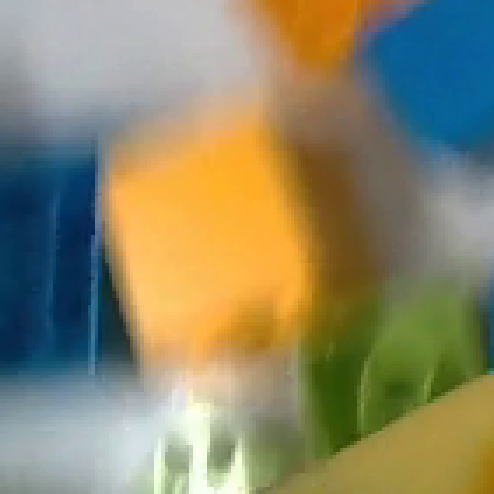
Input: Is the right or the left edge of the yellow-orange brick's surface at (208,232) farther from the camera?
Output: left
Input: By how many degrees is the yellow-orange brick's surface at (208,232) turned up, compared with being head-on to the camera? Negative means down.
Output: 8
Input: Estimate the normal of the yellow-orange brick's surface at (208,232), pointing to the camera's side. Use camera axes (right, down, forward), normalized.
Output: x=-0.45, y=-0.11, z=-0.88
